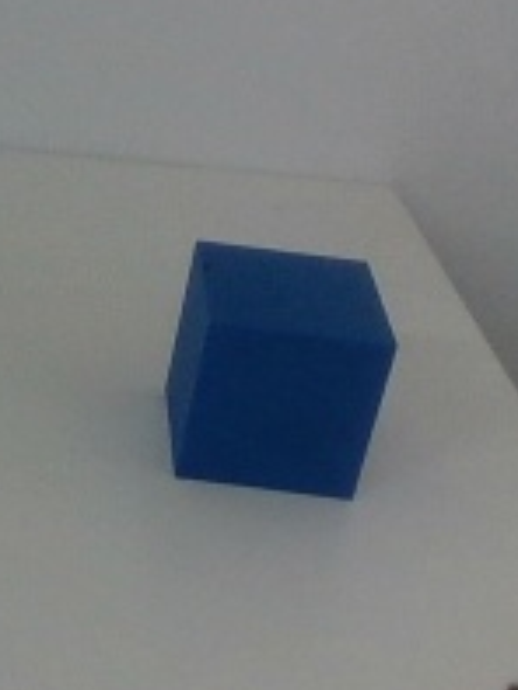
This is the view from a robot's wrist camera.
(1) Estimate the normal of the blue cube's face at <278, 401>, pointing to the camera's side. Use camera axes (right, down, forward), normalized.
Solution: x=0.10, y=0.55, z=-0.83
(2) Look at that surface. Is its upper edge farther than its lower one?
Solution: Nope
